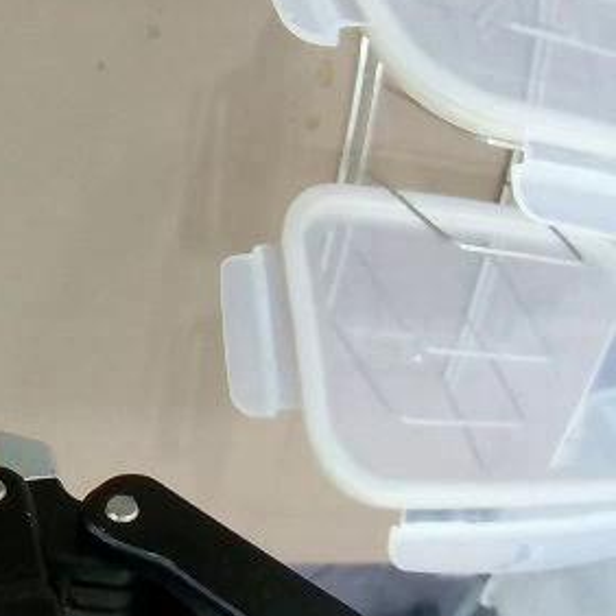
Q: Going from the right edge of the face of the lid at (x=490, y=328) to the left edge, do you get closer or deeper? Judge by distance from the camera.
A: closer
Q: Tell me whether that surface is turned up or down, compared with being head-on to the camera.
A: down
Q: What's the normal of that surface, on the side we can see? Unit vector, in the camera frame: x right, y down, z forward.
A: x=0.27, y=0.49, z=-0.83
